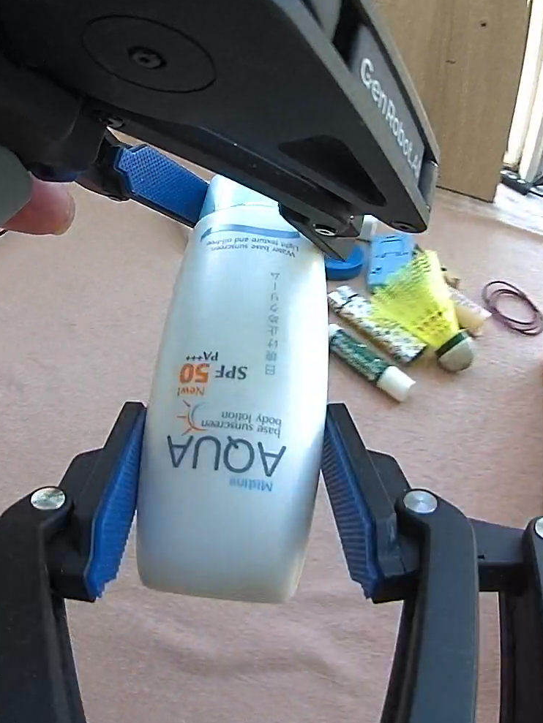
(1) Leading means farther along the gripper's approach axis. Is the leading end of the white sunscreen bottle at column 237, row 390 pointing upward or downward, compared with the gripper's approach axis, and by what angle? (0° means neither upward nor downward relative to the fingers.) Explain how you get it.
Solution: Ends: upper column 258, row 179; lower column 214, row 598
Axis, lower to upper (right, down, forward): (0.06, -0.92, 0.39)
Fingers: (-0.08, -0.39, 0.92)
Result: 45° upward
